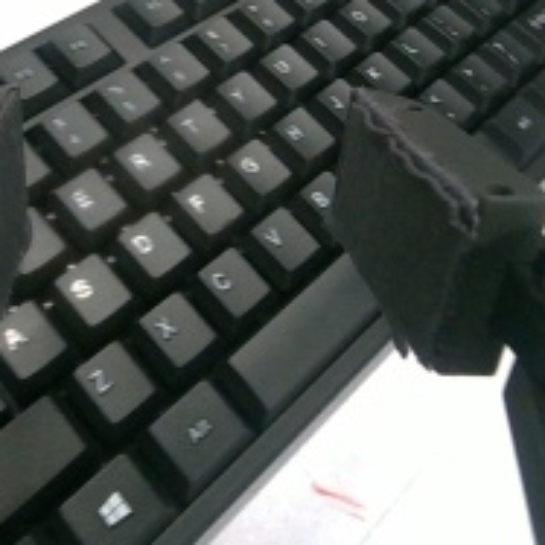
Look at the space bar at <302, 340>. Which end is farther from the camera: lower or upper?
upper

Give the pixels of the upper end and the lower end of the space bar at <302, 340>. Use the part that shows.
<367, 274> and <237, 405>

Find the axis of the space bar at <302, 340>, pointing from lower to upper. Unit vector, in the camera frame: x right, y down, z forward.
[0.63, -0.58, 0.51]

